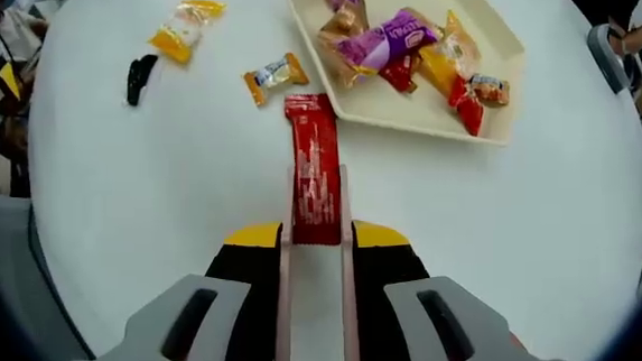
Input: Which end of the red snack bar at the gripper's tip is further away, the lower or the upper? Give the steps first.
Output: Ends: upper (313, 94); lower (318, 245)
Axis, lower to upper (right, down, forward): x=-0.04, y=-0.97, z=0.25
Result: Upper
